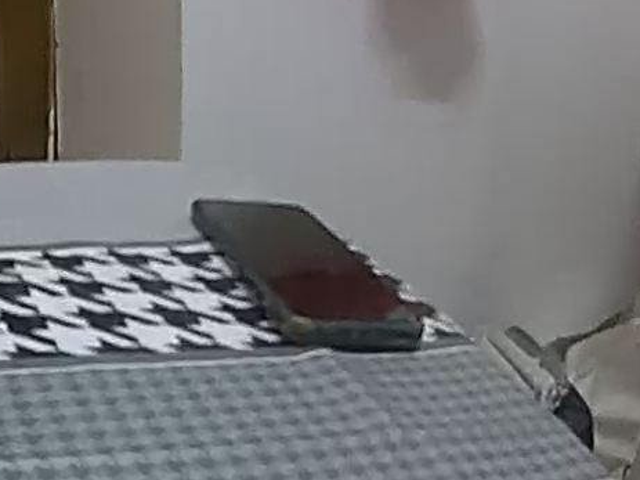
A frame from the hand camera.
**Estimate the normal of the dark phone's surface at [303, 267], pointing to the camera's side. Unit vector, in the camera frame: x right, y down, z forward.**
x=0.16, y=-0.93, z=-0.32

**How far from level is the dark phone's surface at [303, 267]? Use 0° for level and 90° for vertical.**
1 deg

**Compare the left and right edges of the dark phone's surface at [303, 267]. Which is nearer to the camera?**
the left edge

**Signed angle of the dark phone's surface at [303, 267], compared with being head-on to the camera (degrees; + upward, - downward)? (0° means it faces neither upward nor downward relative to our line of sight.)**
69

